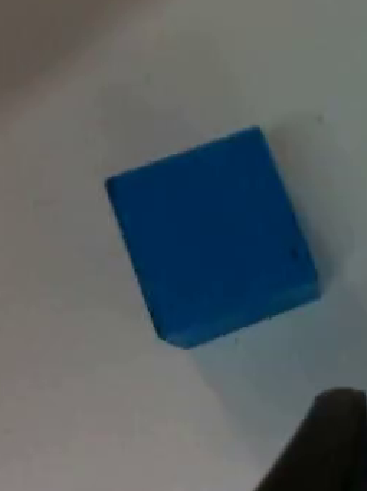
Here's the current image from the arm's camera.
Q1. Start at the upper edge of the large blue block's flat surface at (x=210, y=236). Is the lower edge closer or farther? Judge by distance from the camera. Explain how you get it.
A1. Normal (right, down, forward): [-0.12, -0.23, -0.96]
Result: Closer.

